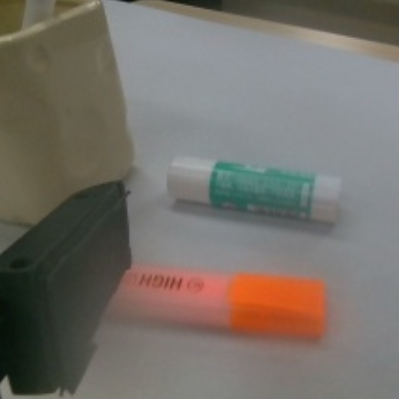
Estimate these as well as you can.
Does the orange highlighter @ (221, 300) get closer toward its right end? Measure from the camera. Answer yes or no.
Yes.
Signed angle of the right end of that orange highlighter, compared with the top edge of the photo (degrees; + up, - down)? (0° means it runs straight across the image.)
-6
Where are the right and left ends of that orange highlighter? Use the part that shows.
(325, 310) and (113, 289)
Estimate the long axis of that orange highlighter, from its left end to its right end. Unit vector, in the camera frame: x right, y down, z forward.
x=0.97, y=0.08, z=-0.24
